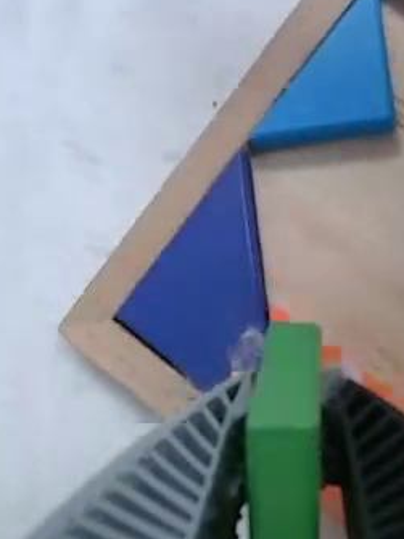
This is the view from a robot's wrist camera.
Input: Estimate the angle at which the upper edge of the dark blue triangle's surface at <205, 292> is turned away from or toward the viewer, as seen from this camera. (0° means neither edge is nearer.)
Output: 5 degrees away.
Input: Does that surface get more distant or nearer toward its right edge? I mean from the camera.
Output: Nearer.
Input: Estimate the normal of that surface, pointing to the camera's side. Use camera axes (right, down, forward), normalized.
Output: (-0.22, -0.12, -0.97)
